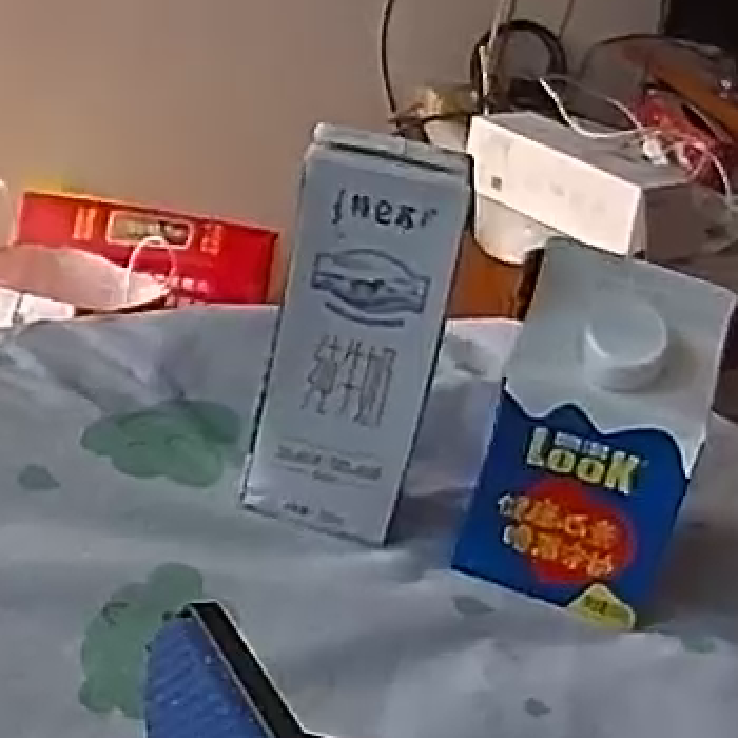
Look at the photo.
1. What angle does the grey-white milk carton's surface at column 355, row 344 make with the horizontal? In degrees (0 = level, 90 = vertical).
89 degrees
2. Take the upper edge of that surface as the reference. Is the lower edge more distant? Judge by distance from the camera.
yep
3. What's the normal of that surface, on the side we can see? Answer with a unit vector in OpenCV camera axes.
x=-0.11, y=0.38, z=-0.92
